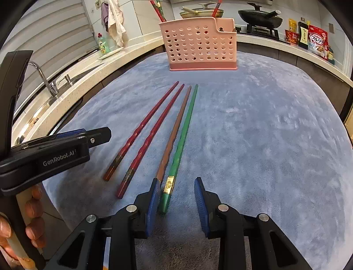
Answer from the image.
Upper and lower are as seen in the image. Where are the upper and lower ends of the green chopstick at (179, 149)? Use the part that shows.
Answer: (197, 84) and (161, 213)
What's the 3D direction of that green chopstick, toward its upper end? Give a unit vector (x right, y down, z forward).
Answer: [0.23, -0.72, 0.65]
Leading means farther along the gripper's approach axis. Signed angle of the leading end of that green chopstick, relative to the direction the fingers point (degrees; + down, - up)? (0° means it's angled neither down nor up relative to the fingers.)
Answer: -39
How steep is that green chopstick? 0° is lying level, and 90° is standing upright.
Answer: 2 deg
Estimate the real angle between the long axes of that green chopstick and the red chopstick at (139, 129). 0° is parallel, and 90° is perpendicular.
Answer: 11 deg
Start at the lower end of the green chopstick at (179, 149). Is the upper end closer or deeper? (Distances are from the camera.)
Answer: deeper
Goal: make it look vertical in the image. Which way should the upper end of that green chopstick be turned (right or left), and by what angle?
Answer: turn it left by 15 deg
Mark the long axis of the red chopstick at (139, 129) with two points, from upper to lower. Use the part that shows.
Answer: (178, 81) and (104, 180)
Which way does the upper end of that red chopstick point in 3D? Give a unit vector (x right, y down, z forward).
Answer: [0.40, -0.72, 0.57]
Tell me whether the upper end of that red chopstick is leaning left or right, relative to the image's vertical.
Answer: right
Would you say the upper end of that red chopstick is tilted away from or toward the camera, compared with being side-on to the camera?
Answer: away
